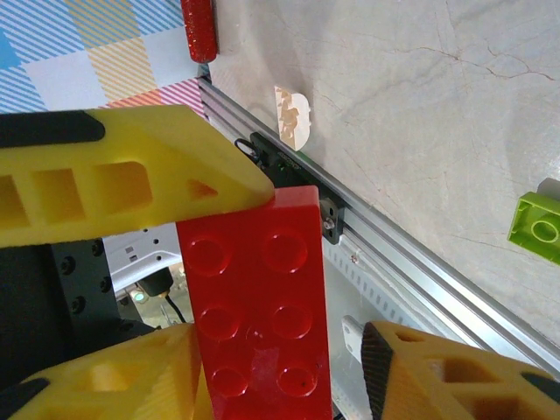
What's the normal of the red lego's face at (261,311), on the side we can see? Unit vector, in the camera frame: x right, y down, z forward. [-0.03, 0.25, -0.97]
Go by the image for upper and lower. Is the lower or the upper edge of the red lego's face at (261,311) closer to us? upper
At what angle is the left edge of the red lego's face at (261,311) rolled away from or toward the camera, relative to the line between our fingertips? away by 2°
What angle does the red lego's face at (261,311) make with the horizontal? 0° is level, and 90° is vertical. 62°
